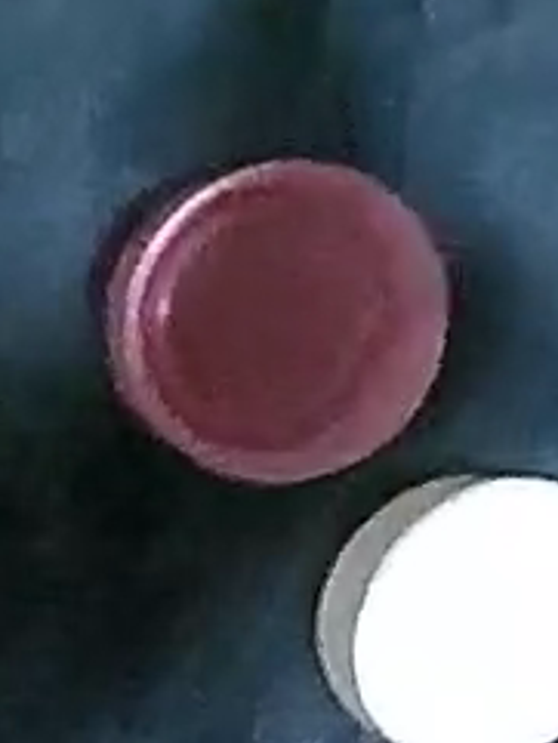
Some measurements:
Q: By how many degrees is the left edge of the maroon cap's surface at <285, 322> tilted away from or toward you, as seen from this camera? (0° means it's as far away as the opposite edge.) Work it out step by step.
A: Normal (right, down, forward): x=0.31, y=0.12, z=-0.94
Result: toward by 18°
